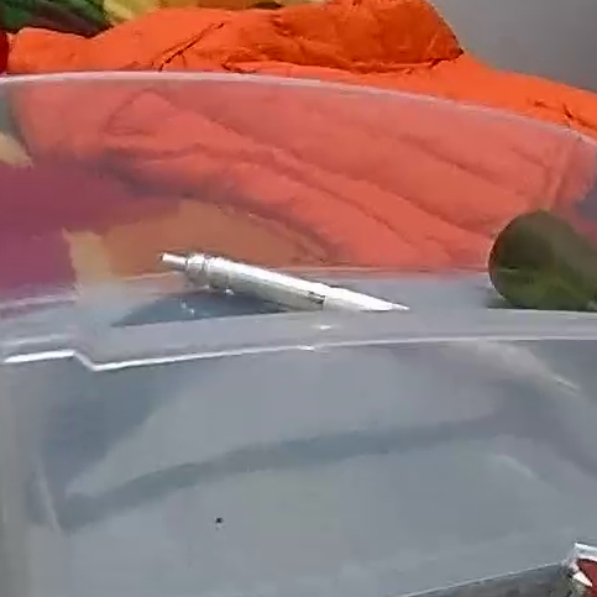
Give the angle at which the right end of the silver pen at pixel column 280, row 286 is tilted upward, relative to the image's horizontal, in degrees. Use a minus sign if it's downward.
-12
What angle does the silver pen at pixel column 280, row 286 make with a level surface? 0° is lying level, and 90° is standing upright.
3°.
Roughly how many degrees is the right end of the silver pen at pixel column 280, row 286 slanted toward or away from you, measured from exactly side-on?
8° toward me.
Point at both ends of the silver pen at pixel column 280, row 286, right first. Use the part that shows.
column 399, row 315 and column 160, row 263
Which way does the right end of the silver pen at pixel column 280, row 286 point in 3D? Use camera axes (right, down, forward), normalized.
[0.97, 0.21, -0.11]
